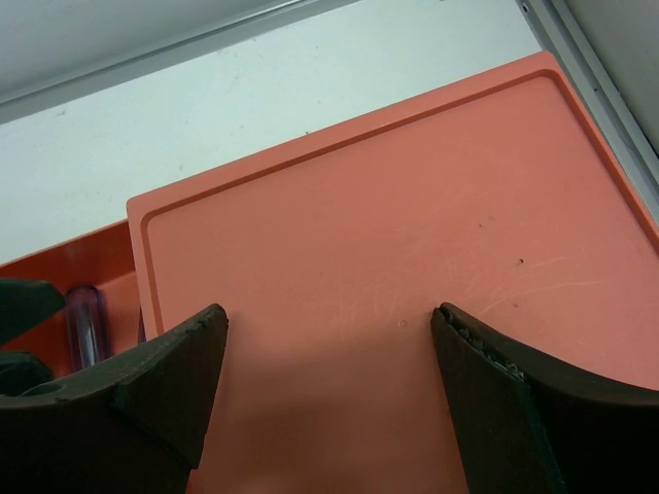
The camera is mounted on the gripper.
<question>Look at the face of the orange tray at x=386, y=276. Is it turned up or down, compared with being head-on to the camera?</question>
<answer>up</answer>
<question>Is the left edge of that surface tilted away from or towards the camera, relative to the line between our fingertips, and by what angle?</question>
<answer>9 degrees away from the camera</answer>
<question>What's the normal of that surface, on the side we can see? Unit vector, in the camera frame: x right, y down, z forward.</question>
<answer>x=-0.17, y=-0.27, z=-0.95</answer>
